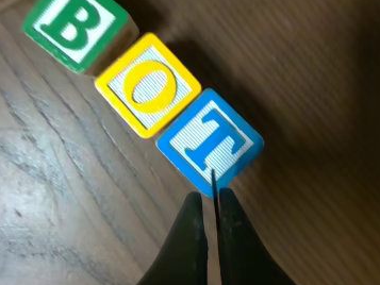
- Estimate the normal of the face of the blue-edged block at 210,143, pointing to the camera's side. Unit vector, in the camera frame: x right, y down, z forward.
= [-0.05, -0.04, -1.00]
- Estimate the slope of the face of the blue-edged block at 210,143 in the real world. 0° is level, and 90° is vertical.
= 9 degrees
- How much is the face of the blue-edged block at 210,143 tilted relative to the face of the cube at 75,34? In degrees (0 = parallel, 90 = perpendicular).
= 9 degrees
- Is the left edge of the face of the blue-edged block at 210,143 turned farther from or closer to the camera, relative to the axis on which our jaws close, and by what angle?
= Farther by 1 degree
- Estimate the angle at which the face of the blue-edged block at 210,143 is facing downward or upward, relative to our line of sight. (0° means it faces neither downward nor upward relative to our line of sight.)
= Up by 2 degrees
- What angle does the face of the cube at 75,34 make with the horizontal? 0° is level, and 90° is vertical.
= 0 degrees
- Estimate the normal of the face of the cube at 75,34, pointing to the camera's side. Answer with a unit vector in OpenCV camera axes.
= [0.00, 0.11, -0.99]
